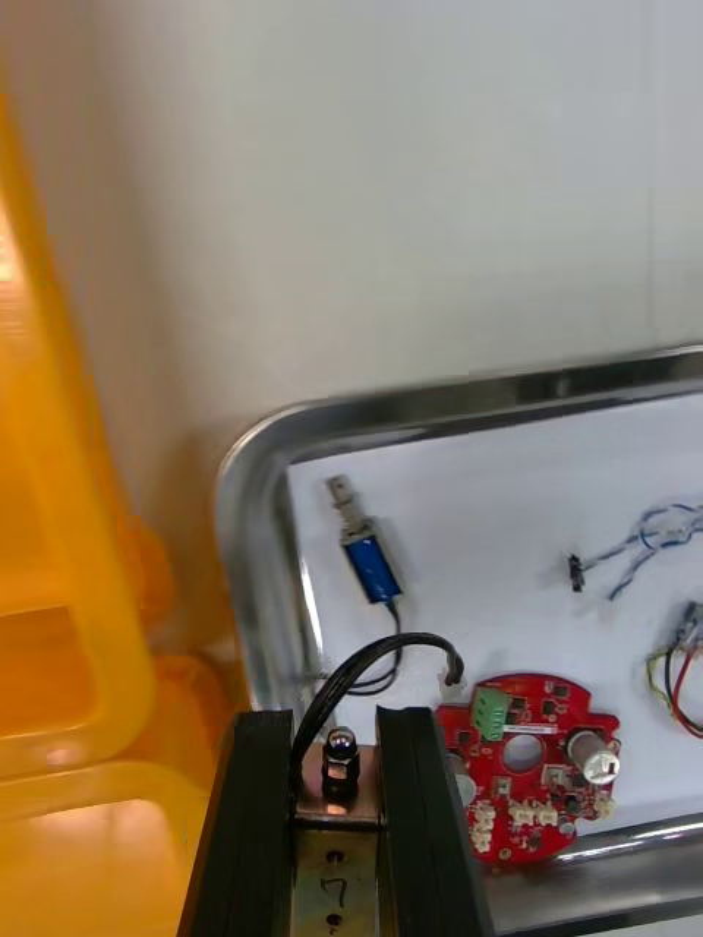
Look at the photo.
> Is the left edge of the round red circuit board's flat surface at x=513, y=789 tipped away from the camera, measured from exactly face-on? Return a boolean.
False
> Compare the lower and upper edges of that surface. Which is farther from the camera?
The lower edge.
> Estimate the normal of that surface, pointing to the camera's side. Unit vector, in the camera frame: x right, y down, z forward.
[0.13, 0.14, -0.98]
